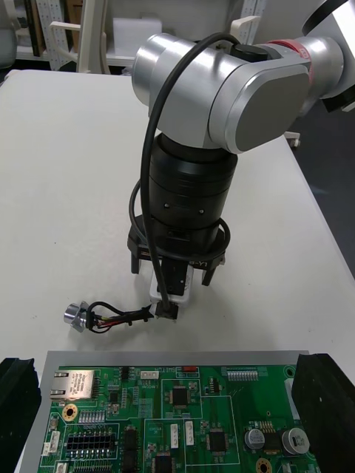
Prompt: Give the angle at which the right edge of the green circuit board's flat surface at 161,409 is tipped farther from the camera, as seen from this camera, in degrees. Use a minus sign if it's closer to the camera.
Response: 3

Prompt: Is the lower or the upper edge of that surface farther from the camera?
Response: upper

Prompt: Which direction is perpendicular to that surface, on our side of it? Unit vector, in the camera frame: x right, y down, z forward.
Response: x=0.09, y=-0.63, z=-0.77

